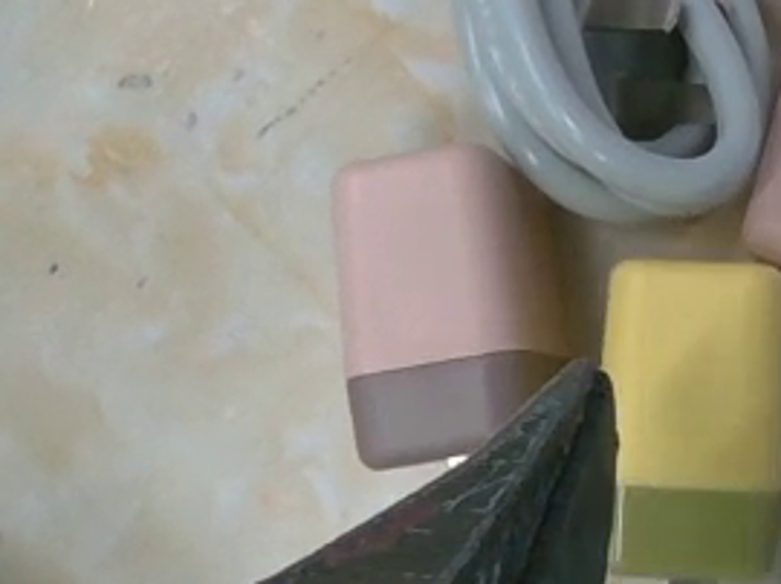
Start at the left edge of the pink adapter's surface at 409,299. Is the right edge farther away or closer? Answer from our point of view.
closer
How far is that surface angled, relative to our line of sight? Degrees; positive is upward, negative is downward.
6
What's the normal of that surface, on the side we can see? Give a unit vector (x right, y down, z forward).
(-0.41, -0.11, -0.91)
